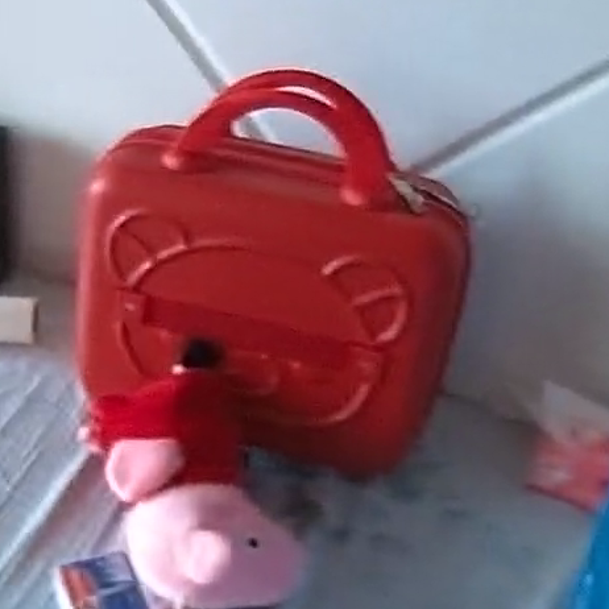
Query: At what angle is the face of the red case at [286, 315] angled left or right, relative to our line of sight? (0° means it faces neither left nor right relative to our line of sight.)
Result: left by 11 deg
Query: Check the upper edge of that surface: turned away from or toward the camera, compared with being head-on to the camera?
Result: toward
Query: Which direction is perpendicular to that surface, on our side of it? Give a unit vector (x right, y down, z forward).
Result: (-0.16, 0.38, -0.91)
